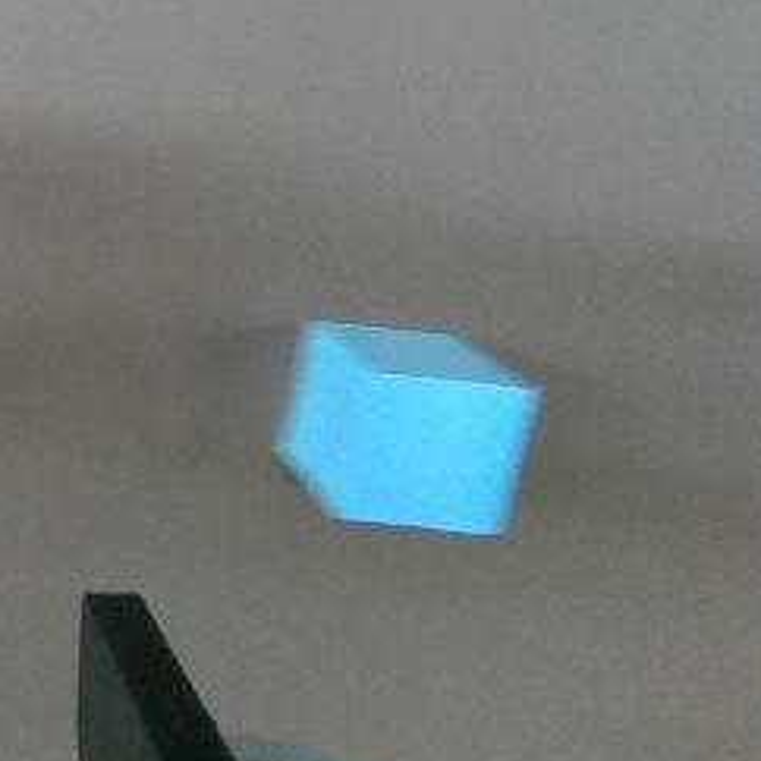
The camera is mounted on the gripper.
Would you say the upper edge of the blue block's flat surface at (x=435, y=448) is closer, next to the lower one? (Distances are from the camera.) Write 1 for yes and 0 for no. 1
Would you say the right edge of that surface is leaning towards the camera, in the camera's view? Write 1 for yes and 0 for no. 0
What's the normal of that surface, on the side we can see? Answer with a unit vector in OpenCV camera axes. x=0.37, y=0.29, z=-0.88
